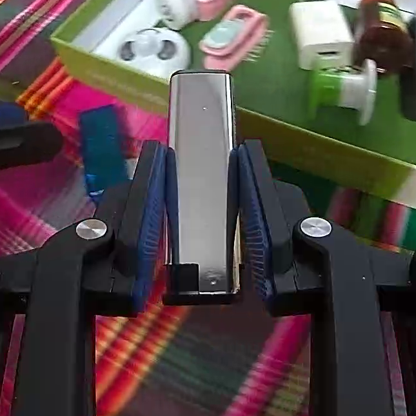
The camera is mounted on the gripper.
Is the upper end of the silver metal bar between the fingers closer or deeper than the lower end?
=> Deeper.
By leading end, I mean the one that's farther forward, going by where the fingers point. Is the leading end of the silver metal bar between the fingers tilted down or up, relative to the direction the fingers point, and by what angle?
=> Up by 38 degrees.
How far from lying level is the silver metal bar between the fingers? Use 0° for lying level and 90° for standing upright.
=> 8 degrees.
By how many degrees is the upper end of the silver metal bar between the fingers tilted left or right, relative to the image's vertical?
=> Left by 1 degree.
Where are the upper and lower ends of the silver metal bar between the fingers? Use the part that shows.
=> (201, 71) and (204, 304)
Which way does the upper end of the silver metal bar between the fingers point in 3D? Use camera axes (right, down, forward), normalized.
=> (-0.02, -0.97, 0.26)
